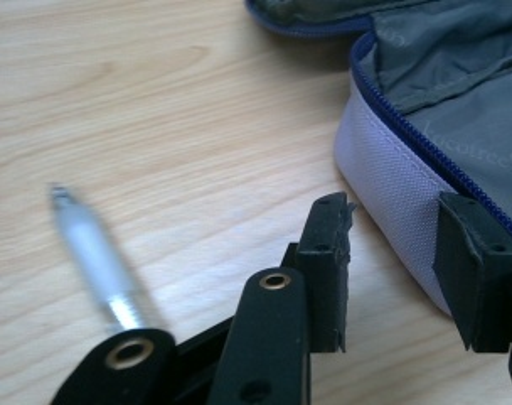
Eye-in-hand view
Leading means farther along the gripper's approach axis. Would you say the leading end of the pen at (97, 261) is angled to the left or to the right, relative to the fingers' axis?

left

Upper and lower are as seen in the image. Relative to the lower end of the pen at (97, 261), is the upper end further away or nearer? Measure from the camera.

further away

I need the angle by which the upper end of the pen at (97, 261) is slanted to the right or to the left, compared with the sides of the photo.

left by 29 degrees

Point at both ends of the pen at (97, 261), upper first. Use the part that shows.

(55, 185) and (136, 332)

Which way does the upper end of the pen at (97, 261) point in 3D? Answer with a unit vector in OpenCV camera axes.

[-0.54, -0.70, 0.47]

